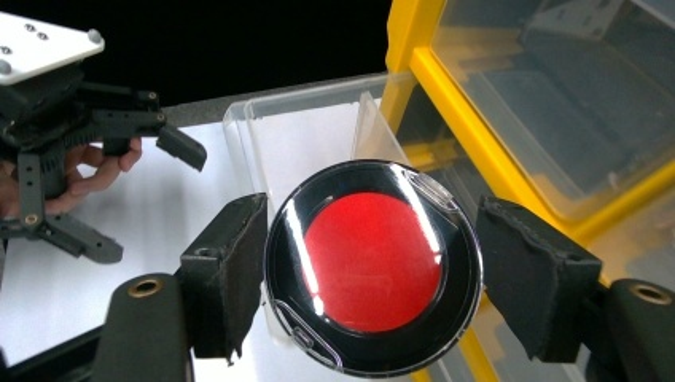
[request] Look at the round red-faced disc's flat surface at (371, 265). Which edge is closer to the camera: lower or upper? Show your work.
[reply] Normal (right, down, forward): (-0.01, -0.37, -0.93)
Result: Lower
